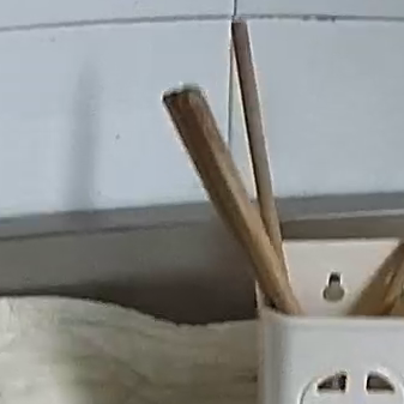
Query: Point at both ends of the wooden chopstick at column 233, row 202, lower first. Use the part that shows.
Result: column 292, row 316 and column 177, row 88
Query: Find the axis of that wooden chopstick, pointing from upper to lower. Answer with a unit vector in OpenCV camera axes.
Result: x=0.40, y=0.72, z=0.56
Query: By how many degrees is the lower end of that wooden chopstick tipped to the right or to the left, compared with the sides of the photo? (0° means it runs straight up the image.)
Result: 27 deg to the right.
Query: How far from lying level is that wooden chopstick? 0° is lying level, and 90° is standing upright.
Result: 64 deg.
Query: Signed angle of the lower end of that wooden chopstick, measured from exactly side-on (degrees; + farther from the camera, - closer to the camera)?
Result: 37
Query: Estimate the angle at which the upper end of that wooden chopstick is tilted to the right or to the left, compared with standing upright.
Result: 22 deg to the left.
